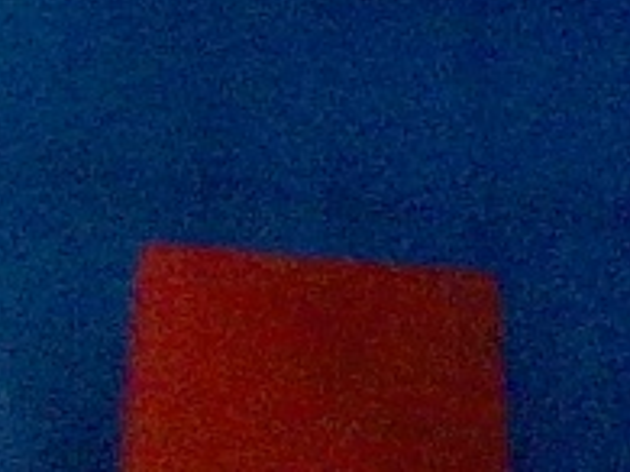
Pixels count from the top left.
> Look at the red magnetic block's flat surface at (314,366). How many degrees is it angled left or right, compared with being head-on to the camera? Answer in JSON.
{"direction": "left", "degrees": 1}
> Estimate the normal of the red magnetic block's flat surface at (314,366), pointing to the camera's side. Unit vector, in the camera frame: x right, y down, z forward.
x=-0.01, y=-0.22, z=-0.98
